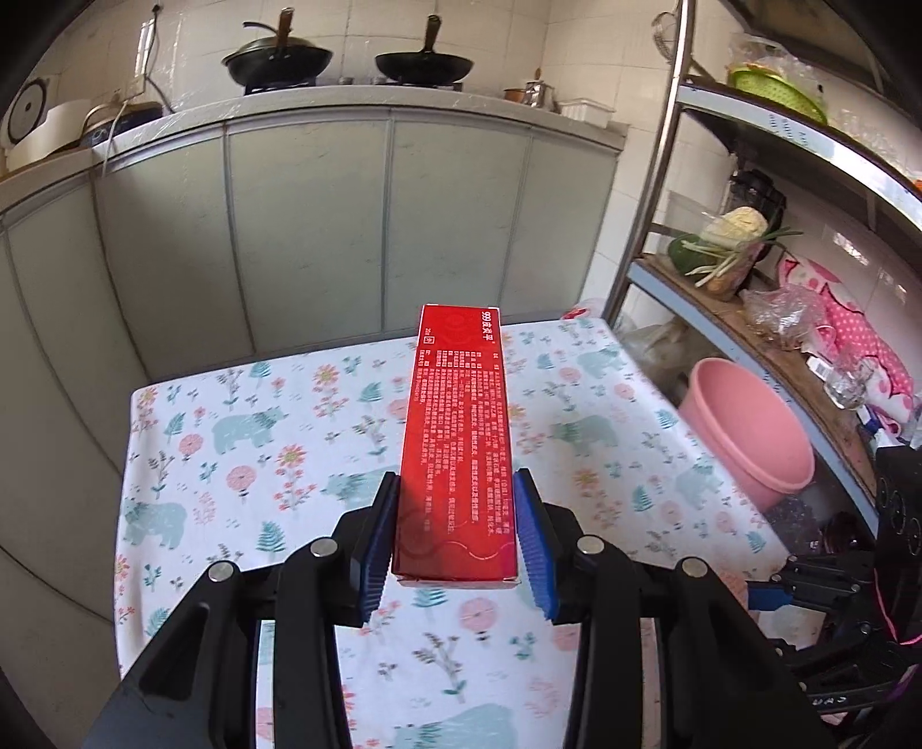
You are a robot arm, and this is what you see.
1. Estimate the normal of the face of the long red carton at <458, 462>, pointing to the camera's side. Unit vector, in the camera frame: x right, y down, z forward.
(0.05, -0.68, -0.73)
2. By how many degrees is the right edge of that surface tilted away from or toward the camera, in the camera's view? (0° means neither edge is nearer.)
away from the camera by 3 deg
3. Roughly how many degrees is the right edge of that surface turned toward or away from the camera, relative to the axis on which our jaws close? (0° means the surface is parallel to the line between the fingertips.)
away from the camera by 2 deg
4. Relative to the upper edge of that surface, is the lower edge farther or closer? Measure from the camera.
closer
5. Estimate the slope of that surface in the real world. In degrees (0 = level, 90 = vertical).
9 deg
